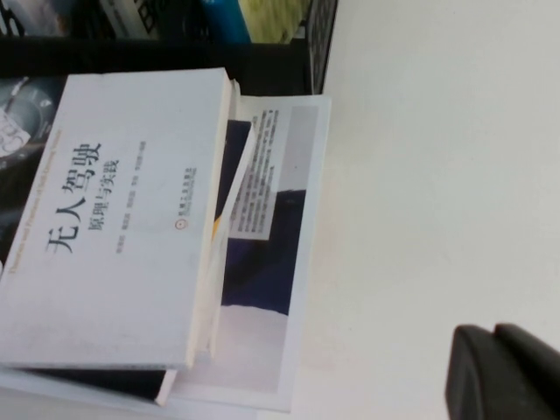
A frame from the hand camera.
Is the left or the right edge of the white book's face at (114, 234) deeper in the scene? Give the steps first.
Normal (right, down, forward): x=-0.11, y=-0.53, z=-0.84
Result: left
